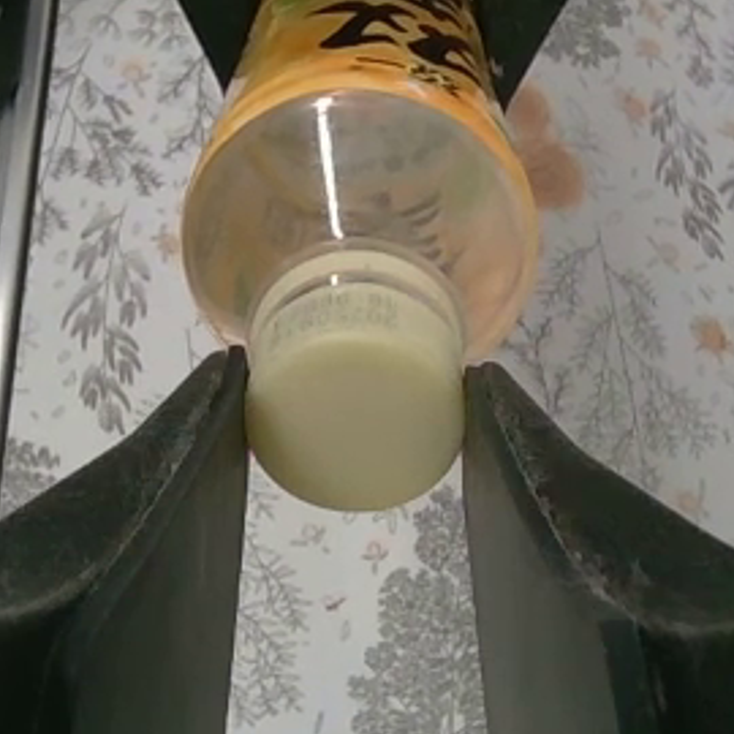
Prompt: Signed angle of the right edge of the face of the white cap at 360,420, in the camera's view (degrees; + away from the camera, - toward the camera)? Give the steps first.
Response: Normal (right, down, forward): (0.04, 0.53, -0.85)
Result: 3

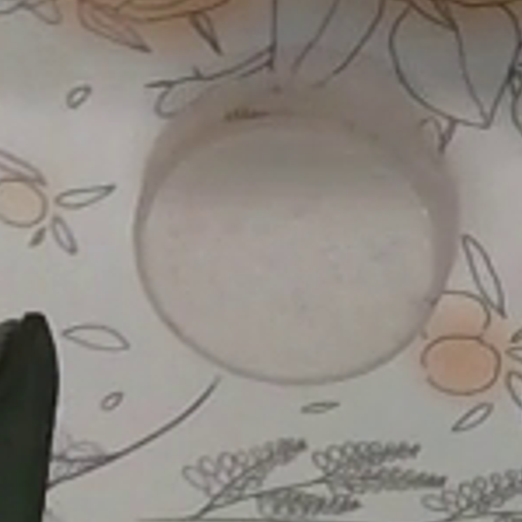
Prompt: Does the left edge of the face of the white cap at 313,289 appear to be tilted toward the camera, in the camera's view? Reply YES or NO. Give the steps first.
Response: Normal (right, down, forward): (-0.22, 0.40, -0.89)
Result: NO

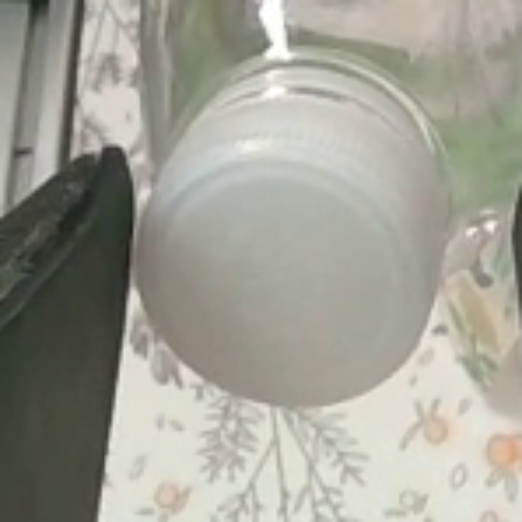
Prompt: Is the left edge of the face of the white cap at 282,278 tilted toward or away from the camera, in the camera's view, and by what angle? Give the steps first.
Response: Normal (right, down, forward): (-0.13, 0.52, -0.85)
Result: Away from the camera by 8°.

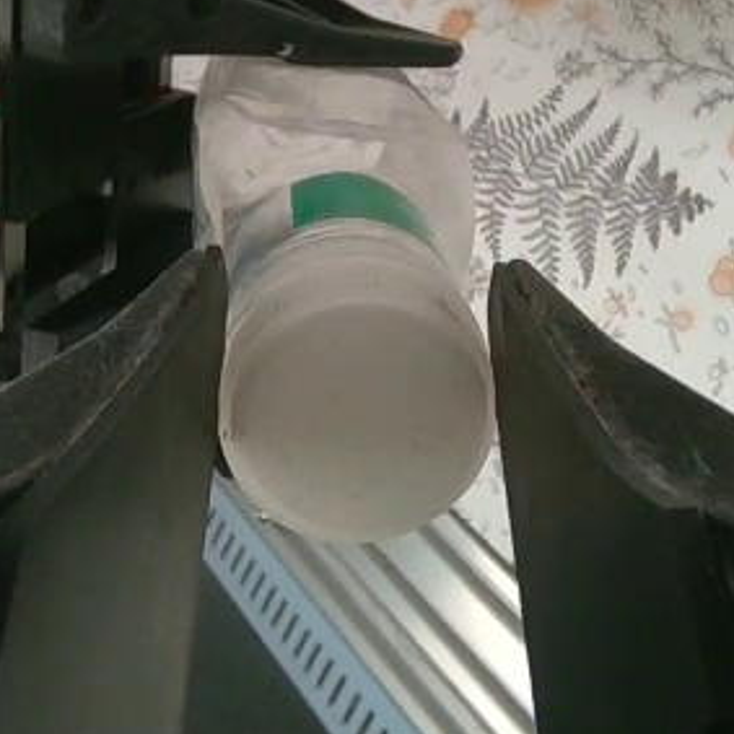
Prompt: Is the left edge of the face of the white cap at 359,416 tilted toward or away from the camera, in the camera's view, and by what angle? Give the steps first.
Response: Normal (right, down, forward): (0.05, 0.42, -0.91)
Result: Toward the camera by 3°.

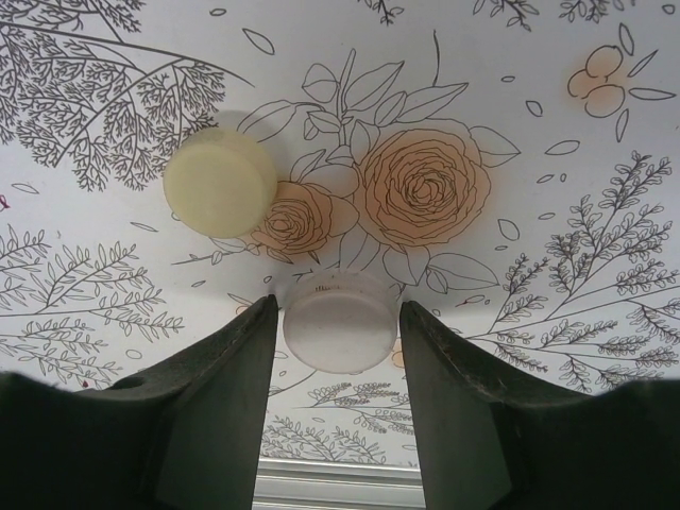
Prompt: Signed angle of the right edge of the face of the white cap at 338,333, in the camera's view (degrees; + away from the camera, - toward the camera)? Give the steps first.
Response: Normal (right, down, forward): (-0.01, 0.53, -0.85)
Result: -1

